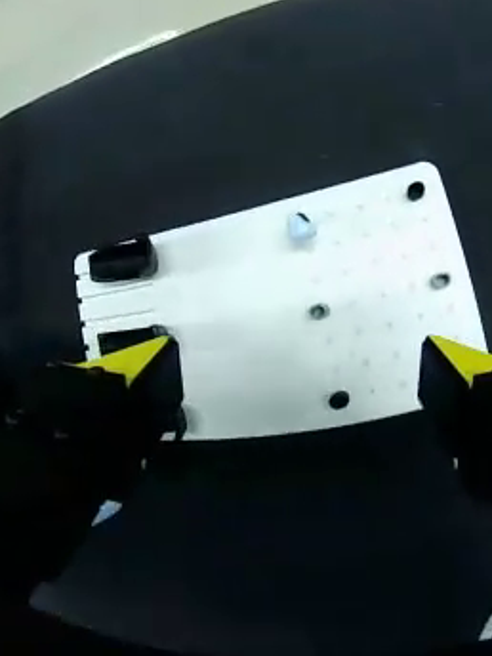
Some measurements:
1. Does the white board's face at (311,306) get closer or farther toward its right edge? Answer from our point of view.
Closer
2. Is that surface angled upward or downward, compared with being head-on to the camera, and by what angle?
Down by 1°
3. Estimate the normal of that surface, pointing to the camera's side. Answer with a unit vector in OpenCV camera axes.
[-0.33, 0.06, -0.94]
